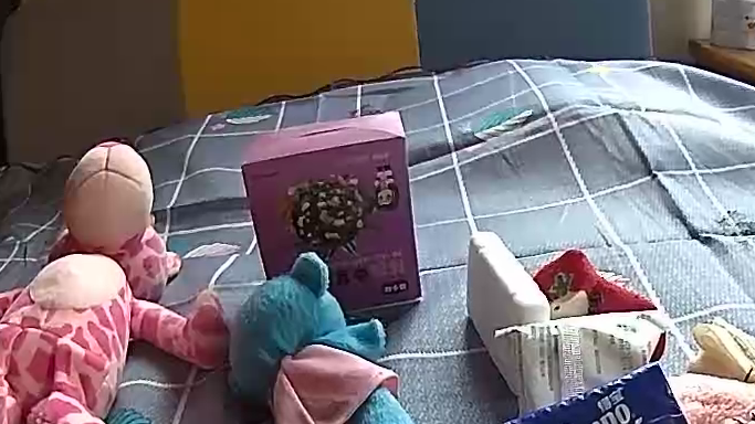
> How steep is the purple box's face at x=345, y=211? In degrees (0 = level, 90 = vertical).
88 deg.
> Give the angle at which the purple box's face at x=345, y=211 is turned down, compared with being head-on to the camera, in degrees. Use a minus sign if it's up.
23
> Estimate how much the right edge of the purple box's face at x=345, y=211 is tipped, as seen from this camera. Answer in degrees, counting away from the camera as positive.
1
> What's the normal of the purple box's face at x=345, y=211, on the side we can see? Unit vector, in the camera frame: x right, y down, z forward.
[0.05, 0.39, -0.92]
